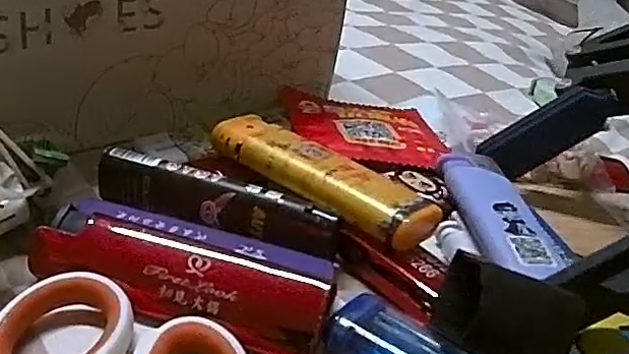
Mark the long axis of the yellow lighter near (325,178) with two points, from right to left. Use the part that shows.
(431,240) and (215,122)
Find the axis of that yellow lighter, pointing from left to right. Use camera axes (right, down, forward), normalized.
[0.74, 0.40, -0.54]
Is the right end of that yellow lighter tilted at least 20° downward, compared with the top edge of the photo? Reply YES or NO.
YES
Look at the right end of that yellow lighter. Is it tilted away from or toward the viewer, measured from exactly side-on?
Toward
